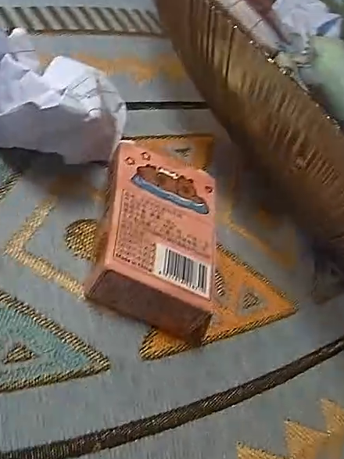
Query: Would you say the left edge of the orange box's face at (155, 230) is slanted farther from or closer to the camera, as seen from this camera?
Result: closer
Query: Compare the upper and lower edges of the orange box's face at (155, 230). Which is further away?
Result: upper
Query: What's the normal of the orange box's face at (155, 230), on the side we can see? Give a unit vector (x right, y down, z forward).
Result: (0.42, -0.58, -0.70)
